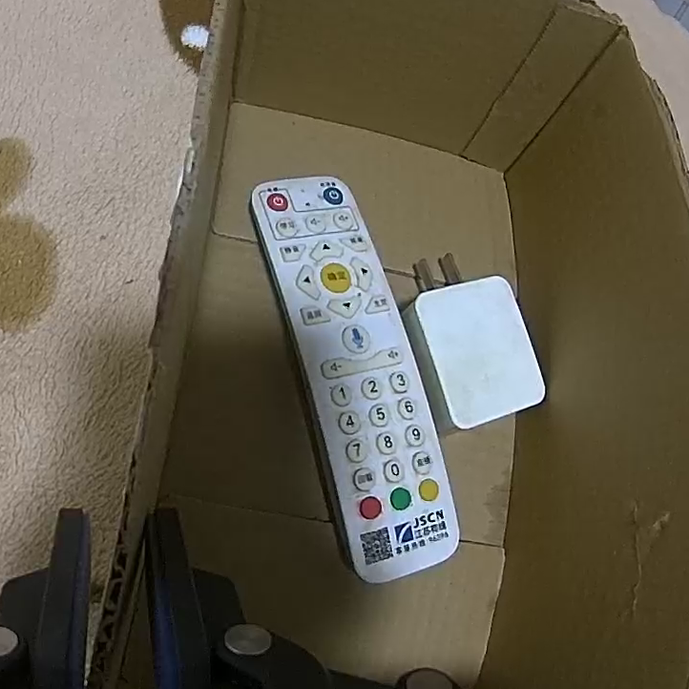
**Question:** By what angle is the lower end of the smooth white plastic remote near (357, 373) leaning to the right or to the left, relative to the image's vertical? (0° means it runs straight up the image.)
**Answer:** 17 degrees to the right.

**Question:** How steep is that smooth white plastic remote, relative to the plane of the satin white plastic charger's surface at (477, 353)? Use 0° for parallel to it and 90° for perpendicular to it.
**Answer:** 3 degrees.

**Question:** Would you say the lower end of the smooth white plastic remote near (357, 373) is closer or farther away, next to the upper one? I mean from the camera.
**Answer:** Closer.

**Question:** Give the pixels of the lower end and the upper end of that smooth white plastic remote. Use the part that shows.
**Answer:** (407, 578) and (287, 172)

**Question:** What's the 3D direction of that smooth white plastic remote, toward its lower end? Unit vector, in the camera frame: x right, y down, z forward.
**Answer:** (0.29, 0.92, -0.25)

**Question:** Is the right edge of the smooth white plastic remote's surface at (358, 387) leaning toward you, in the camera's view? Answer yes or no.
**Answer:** No.

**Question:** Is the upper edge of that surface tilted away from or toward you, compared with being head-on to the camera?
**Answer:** Away from me.

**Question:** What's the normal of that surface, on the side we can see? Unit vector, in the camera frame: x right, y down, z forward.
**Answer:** (0.31, -0.34, -0.89)

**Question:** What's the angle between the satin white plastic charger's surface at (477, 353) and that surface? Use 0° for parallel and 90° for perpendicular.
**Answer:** 6 degrees.

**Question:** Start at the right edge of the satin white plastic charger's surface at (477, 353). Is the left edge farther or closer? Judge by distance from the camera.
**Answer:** Closer.

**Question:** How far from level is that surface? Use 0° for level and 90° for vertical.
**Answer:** 5 degrees.

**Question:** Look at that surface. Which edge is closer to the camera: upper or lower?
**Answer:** The lower edge.

